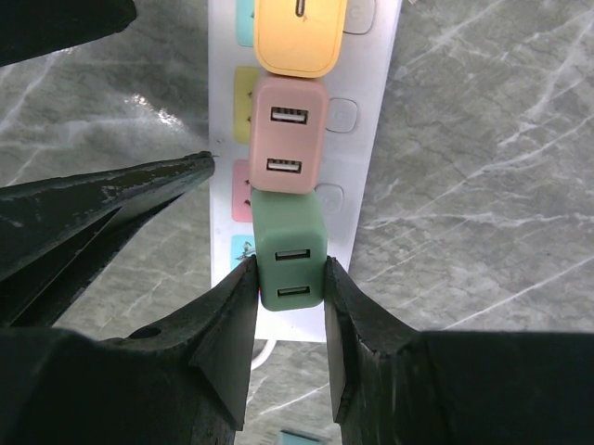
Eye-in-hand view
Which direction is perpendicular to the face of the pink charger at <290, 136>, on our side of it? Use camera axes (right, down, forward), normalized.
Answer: (0.02, 0.49, -0.87)
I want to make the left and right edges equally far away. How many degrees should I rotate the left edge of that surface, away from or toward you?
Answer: 0 degrees
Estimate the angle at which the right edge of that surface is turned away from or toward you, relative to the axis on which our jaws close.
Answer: away by 2 degrees
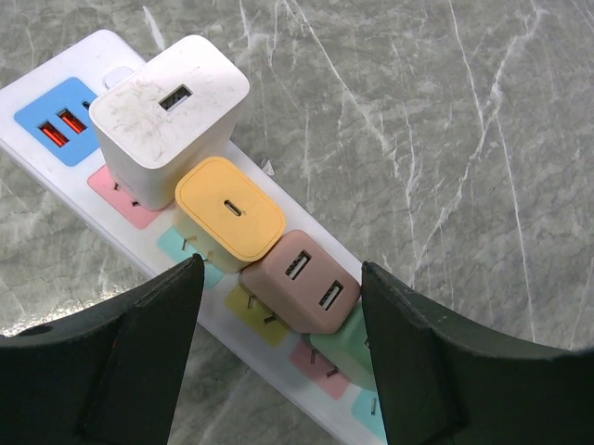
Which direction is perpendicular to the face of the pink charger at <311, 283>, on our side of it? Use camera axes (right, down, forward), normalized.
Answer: (0.32, -0.21, -0.92)
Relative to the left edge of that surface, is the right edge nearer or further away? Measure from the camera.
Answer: further away
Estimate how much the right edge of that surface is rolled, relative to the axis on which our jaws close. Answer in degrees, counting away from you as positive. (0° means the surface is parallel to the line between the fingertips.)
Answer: 19
